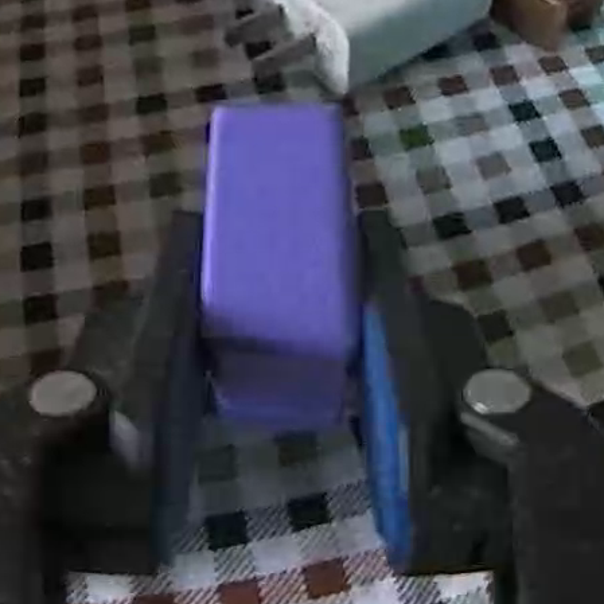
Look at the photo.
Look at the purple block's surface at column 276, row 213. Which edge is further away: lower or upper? the upper edge
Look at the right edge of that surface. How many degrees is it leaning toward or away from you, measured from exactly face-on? 2 deg toward me
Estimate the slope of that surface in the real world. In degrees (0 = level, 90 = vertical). 5 deg
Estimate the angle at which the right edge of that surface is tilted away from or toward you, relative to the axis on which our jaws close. 2 deg toward me
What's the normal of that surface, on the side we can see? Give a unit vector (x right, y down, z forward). (0.00, -0.41, -0.91)
